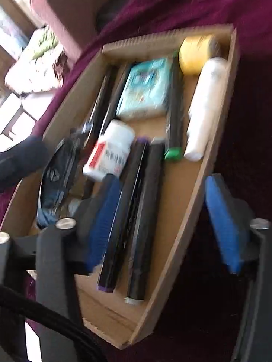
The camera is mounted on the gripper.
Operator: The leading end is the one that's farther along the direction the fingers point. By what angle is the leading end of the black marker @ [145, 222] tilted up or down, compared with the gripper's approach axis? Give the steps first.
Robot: Ends: upper [158, 139]; lower [133, 304]
Axis, lower to upper (right, down, forward): (0.17, -0.93, 0.32)
Fingers: (0.10, -0.49, 0.87)
Result: 41° up
